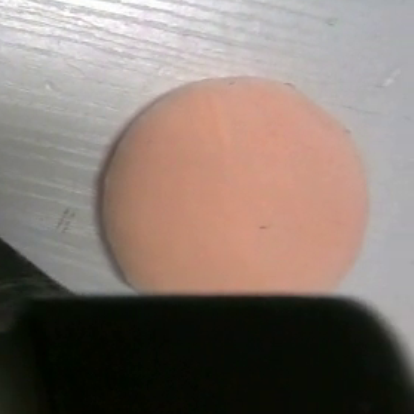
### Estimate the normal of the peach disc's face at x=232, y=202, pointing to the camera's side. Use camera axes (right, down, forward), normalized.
(0.34, 0.23, -0.91)

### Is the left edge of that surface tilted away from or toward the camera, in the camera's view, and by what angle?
22 degrees toward the camera

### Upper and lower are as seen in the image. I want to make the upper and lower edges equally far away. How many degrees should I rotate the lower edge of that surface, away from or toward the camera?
Turn it 14 degrees toward the camera

